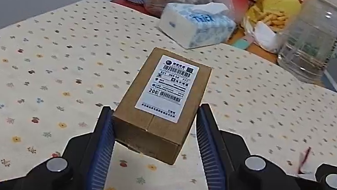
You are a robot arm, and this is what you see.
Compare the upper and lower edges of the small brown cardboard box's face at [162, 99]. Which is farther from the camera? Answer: Upper
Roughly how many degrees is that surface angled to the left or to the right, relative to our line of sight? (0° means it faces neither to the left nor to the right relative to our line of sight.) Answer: Right by 11°
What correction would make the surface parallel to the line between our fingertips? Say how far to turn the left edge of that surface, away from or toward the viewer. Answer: Turn it away from the viewer by 7°
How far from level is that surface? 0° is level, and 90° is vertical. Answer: 28°
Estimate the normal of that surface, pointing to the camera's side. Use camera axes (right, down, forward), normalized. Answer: [0.19, -0.49, -0.85]
